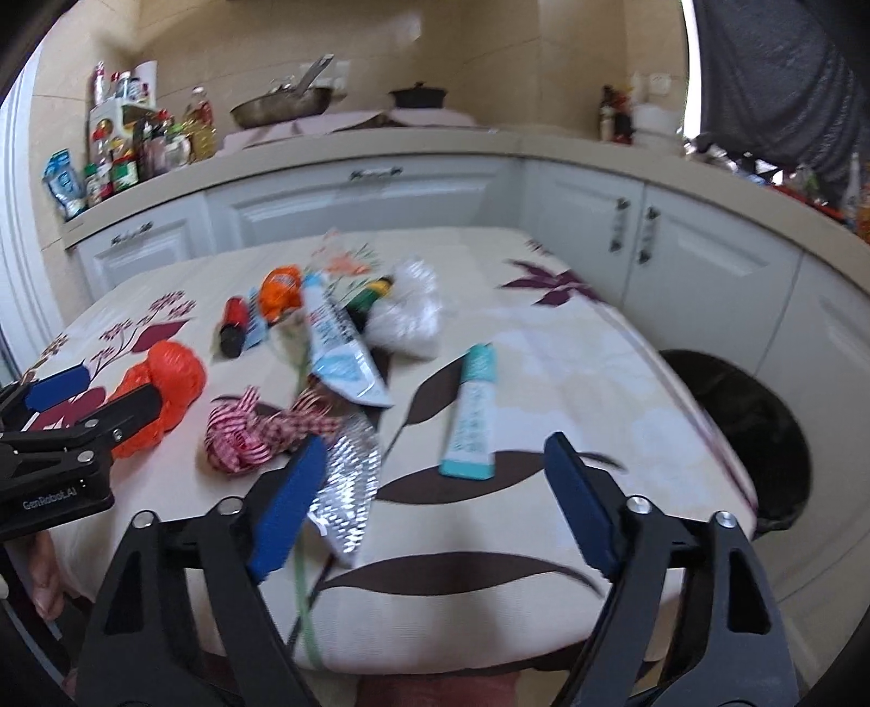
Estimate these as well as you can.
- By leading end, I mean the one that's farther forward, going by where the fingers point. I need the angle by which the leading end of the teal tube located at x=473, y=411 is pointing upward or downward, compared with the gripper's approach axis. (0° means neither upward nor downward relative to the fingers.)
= up by 30 deg
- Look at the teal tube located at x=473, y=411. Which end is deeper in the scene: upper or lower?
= upper
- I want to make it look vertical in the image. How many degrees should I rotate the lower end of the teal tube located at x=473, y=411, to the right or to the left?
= turn it right by 10 deg
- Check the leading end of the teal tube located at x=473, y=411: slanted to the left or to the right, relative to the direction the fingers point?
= right
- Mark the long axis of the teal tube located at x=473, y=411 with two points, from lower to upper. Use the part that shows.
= x=461, y=478 and x=484, y=343
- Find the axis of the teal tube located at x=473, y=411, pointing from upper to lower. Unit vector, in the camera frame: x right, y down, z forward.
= x=-0.21, y=0.70, z=-0.69
